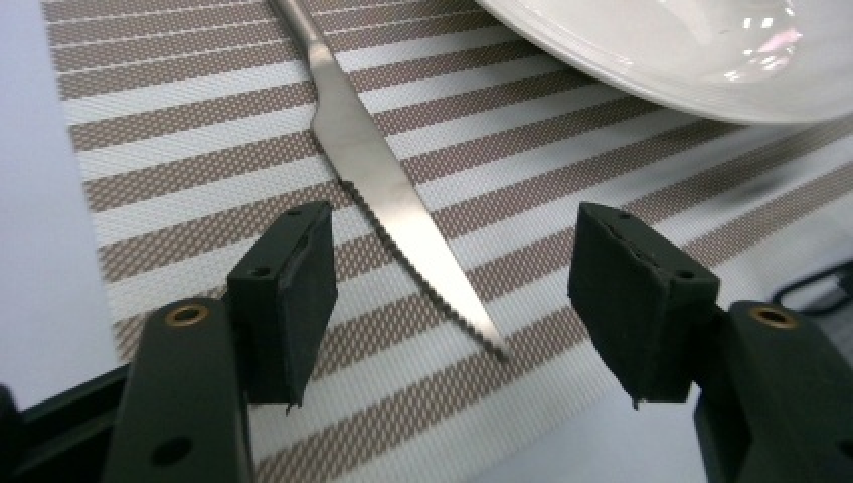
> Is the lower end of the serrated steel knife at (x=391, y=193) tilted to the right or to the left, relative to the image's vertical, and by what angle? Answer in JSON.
{"direction": "right", "degrees": 31}
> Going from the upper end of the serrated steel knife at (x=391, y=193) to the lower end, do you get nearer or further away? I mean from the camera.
nearer
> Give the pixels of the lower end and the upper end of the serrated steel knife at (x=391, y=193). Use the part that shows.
(x=495, y=365) and (x=274, y=0)
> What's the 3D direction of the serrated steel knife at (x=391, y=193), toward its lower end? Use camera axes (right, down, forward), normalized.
x=0.49, y=0.80, z=-0.33
